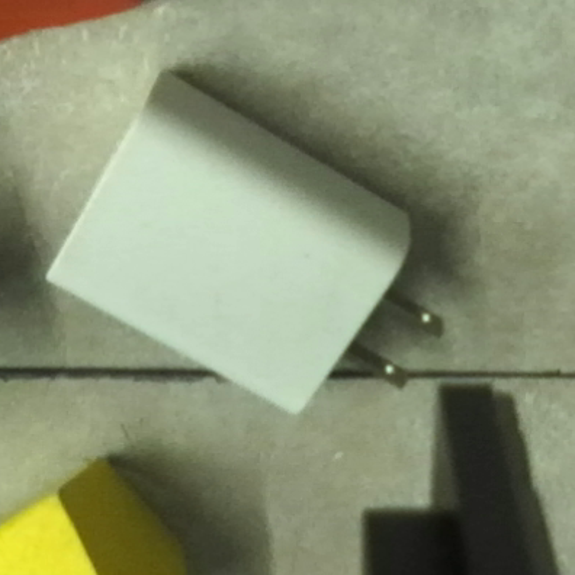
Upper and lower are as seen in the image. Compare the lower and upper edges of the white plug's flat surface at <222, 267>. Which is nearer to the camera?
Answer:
The upper edge
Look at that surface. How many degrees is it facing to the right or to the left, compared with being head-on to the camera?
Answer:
6° to the left
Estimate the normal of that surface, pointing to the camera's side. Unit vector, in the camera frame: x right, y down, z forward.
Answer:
(-0.06, 0.40, -0.92)
